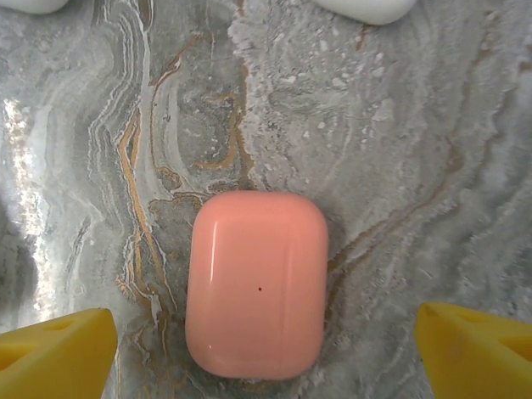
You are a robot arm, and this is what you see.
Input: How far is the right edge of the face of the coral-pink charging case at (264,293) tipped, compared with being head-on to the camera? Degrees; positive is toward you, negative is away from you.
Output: -1
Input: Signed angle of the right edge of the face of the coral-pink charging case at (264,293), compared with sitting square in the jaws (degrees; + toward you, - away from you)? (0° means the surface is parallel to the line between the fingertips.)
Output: -1
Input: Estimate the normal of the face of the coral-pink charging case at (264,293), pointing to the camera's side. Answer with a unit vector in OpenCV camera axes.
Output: (0.03, -0.02, -1.00)
